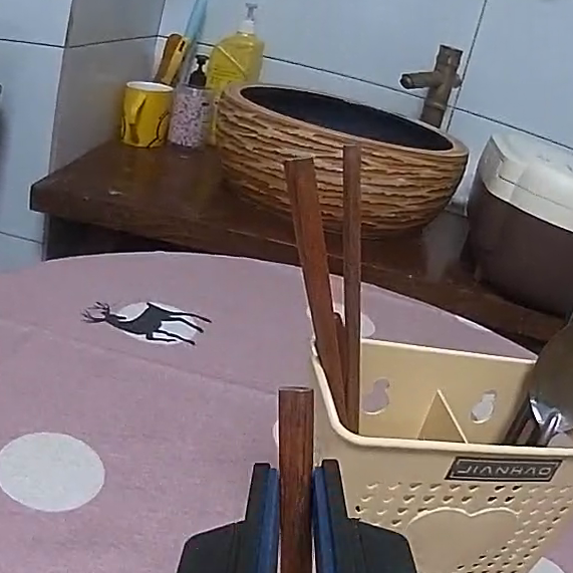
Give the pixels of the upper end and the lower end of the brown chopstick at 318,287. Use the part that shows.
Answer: 295,158 and 341,416
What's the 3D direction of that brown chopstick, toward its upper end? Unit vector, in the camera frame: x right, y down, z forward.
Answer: (-0.18, -0.92, -0.35)
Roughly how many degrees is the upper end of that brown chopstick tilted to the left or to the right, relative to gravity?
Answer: to the left by 24 degrees
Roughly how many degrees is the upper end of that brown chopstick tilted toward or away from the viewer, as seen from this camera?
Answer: toward the viewer by 22 degrees
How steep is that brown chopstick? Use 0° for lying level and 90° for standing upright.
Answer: 66 degrees
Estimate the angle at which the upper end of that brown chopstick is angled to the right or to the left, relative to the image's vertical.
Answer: to the left by 10 degrees
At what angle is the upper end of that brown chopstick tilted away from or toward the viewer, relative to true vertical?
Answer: away from the viewer by 1 degree
